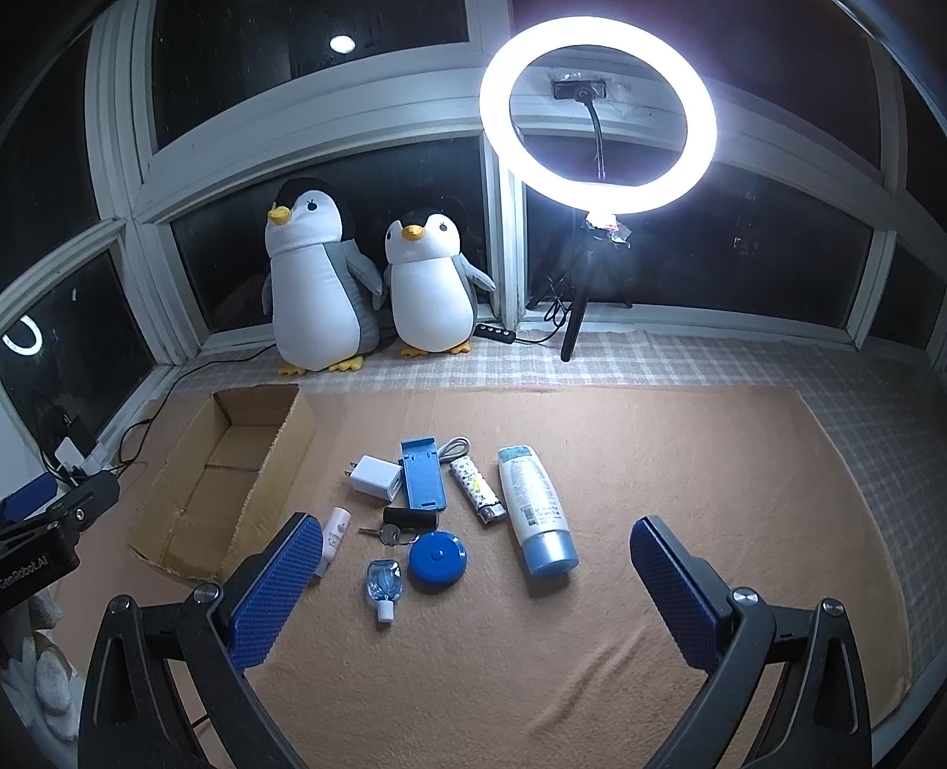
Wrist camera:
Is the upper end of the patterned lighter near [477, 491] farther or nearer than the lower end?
Farther.
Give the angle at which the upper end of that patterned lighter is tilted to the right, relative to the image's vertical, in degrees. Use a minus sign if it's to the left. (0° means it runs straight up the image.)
-32
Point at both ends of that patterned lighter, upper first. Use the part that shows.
[456, 458] and [497, 523]
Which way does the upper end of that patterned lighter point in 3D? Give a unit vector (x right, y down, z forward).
x=-0.45, y=-0.54, z=0.72
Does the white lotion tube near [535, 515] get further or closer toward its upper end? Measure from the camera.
Further.
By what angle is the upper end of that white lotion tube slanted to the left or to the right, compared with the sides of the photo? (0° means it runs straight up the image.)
17 degrees to the left.
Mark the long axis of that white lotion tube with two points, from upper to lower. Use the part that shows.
[513, 444] and [557, 585]
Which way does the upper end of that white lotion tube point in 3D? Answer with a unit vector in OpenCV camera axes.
x=-0.15, y=-0.59, z=0.80
